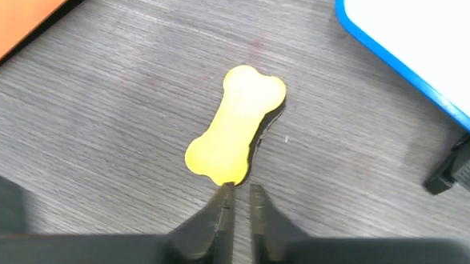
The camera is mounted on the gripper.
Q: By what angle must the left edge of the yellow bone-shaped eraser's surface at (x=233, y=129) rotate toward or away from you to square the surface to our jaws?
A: Turn it 5 degrees toward me.
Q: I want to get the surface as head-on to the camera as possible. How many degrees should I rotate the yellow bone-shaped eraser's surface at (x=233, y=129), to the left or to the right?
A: Turn it 8 degrees right.
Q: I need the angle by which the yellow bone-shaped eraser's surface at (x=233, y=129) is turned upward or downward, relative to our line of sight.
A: 17 degrees up.
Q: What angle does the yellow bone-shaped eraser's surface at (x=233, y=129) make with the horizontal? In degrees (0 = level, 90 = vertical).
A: 1 degree.
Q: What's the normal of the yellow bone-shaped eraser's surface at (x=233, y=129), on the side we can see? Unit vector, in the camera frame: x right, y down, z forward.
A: x=-0.12, y=-0.28, z=-0.95
